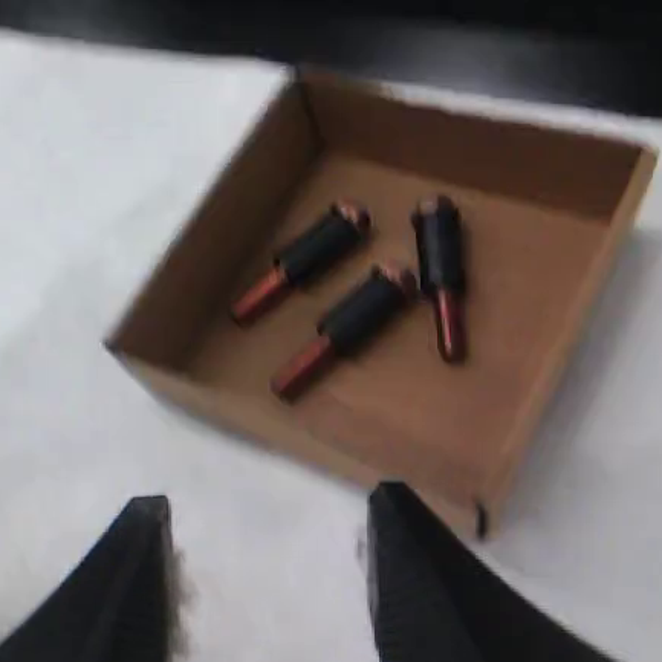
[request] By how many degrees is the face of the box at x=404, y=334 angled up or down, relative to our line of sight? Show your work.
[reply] Normal (right, down, forward): (-0.22, -0.53, -0.82)
Result: Up by 32 deg.
